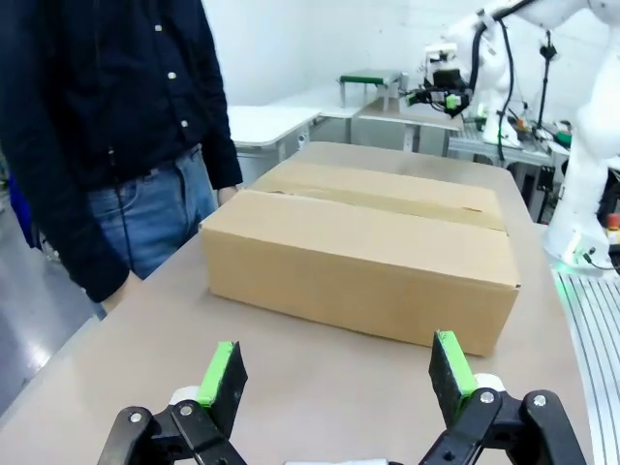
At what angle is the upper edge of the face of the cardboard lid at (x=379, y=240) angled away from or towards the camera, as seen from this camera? 57 degrees away
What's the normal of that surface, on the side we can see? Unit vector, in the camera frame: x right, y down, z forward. x=-0.03, y=-0.85, z=-0.53
